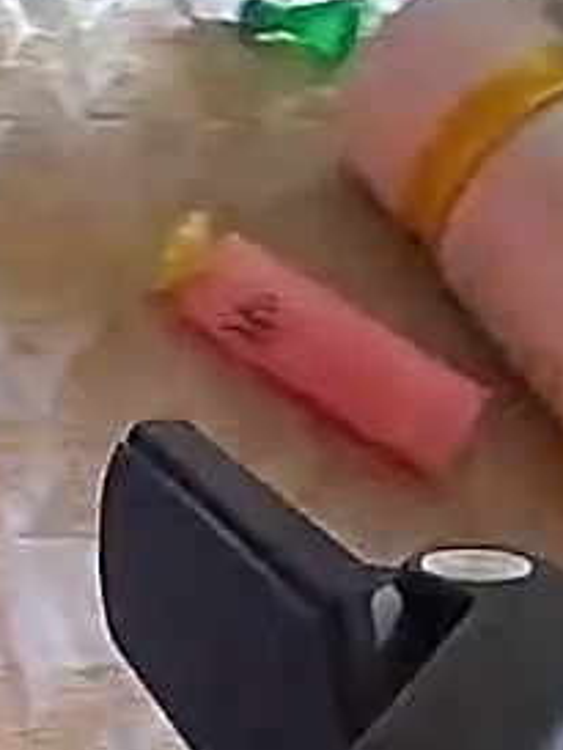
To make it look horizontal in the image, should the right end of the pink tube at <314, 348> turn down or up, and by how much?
Turn it 33° up
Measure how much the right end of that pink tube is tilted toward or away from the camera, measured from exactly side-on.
3° toward the camera
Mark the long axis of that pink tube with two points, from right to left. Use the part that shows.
<465, 446> and <162, 250>
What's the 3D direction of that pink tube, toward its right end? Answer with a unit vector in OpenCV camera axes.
[0.84, 0.54, -0.06]
